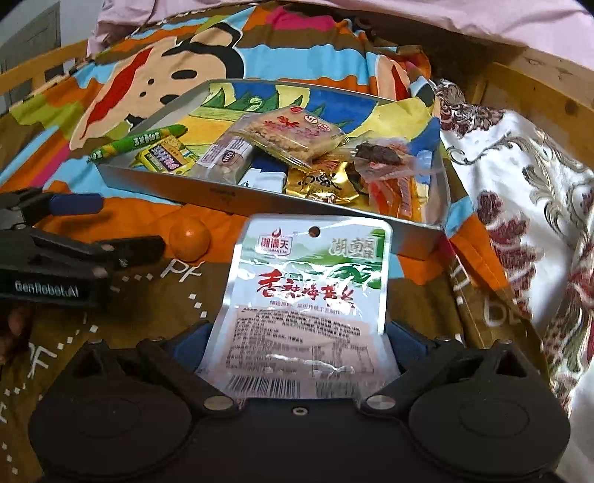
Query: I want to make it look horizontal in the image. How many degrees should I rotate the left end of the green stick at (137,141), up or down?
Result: turn it 18° up
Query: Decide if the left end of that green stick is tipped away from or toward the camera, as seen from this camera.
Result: toward
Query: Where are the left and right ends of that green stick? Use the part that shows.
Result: (88,159) and (187,126)
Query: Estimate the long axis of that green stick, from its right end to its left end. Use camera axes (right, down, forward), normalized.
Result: x=-0.50, y=0.45, z=-0.74
